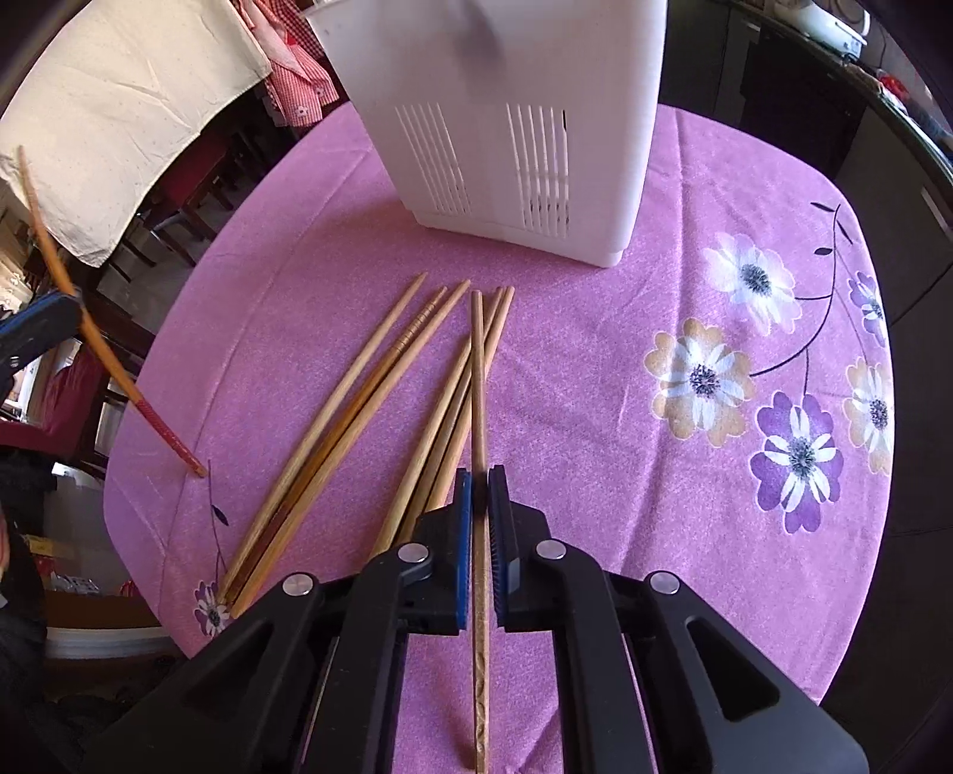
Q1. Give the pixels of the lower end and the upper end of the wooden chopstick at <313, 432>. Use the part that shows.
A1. <222, 599> and <426, 273>

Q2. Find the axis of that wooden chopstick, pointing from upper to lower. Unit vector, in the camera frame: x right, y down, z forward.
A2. (-0.53, 0.82, -0.20)

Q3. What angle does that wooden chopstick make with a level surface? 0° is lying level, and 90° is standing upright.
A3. 0 degrees

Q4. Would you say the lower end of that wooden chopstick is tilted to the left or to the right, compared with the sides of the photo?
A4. To the left

